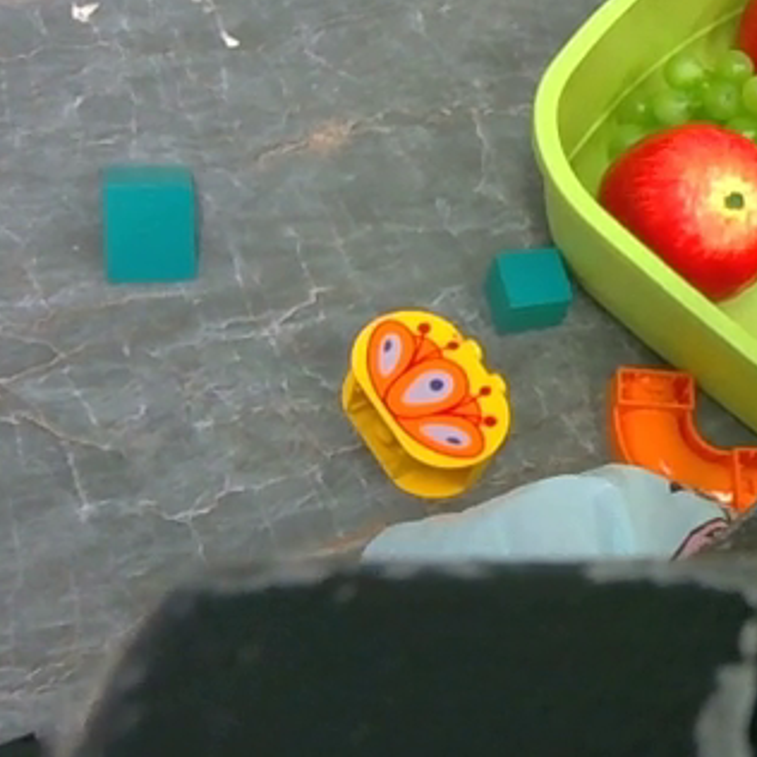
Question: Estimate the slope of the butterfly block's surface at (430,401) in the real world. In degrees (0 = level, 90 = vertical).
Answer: 1 degree

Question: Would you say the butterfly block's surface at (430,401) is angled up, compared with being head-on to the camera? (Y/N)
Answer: Y

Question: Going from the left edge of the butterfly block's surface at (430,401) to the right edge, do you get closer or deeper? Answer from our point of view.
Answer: deeper

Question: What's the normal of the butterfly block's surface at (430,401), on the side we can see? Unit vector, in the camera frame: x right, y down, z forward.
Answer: (0.12, -0.41, -0.90)

